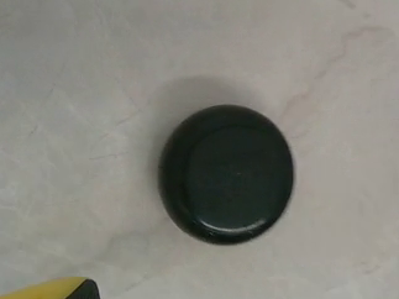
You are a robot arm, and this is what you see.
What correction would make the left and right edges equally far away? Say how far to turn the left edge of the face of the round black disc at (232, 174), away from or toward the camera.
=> Turn it 19° away from the camera
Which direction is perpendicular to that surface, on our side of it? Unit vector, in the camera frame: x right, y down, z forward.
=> x=0.26, y=-0.02, z=-0.97
